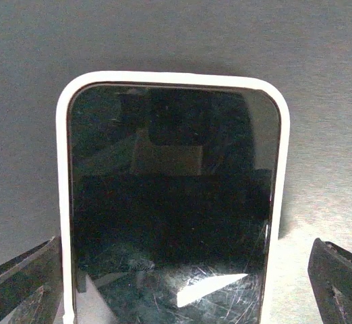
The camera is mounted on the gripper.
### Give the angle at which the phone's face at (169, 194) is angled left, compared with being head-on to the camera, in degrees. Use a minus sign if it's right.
-1

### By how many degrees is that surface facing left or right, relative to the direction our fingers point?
5° right

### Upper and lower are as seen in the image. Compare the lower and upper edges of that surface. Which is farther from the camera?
lower

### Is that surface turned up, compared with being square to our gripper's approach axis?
yes

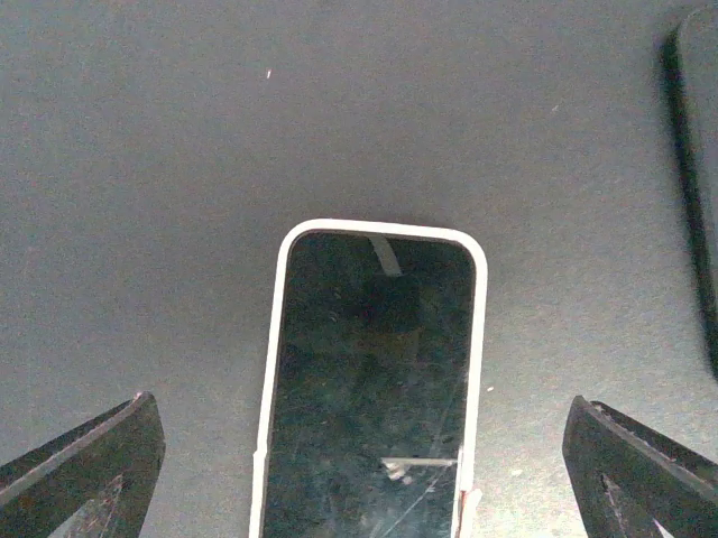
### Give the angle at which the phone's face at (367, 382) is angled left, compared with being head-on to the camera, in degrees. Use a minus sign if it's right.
-1

